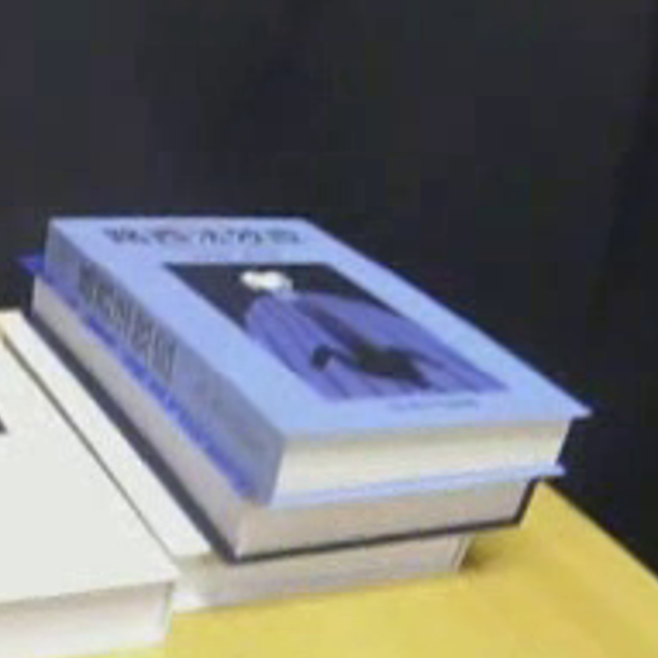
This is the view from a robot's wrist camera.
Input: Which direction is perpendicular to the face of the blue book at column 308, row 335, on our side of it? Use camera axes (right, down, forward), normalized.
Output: x=0.20, y=-0.91, z=-0.36
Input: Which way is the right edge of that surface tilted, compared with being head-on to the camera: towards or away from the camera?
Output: away
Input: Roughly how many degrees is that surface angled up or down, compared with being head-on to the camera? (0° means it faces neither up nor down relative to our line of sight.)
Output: 68° up
